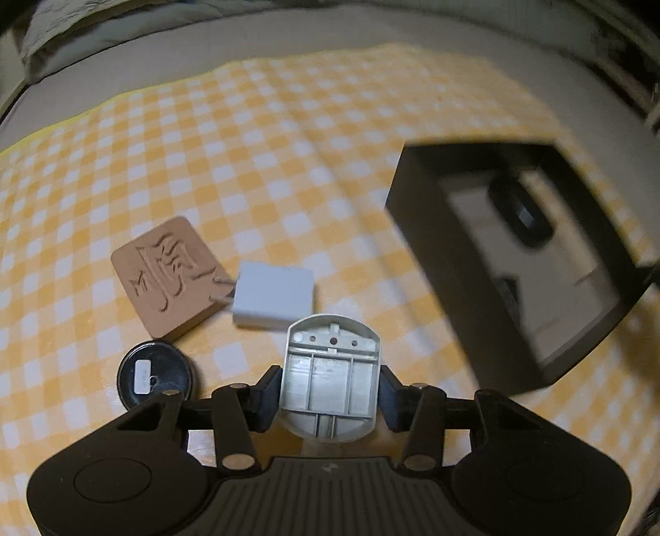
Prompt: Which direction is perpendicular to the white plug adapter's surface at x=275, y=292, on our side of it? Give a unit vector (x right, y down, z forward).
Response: (0.30, -0.48, -0.82)

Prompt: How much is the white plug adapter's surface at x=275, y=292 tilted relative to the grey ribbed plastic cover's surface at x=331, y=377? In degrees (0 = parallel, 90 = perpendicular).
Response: 18 degrees.

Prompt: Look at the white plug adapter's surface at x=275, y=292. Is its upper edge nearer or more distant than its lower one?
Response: More distant.

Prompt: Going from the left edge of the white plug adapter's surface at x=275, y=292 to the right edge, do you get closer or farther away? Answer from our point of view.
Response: Farther away.

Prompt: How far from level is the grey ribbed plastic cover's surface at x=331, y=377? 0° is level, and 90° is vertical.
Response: 6 degrees.

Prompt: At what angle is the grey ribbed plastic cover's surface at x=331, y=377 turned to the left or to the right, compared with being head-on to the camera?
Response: To the right by 1 degree.

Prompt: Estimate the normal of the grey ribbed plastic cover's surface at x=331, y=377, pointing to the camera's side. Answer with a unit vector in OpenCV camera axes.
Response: (0.01, -0.42, -0.91)

